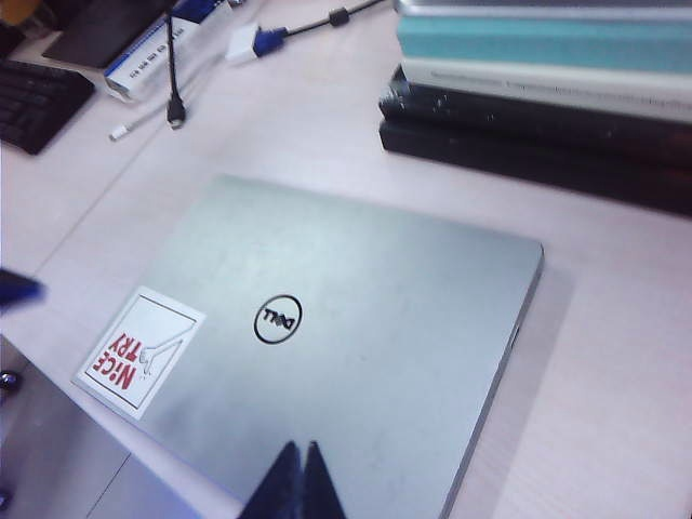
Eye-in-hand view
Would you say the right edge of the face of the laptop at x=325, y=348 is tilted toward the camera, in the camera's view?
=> yes
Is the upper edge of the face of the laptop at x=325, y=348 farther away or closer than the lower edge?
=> farther away
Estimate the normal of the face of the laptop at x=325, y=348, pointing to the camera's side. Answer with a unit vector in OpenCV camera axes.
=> [-0.35, -0.52, -0.78]
